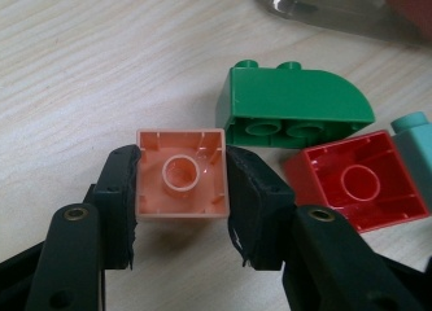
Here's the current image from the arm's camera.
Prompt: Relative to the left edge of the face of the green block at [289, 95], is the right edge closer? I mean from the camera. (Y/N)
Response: N

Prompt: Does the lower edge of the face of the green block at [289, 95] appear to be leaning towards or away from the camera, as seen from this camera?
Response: Towards.

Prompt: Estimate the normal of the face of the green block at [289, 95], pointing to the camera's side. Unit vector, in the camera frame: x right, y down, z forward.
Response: (0.13, -0.29, -0.95)

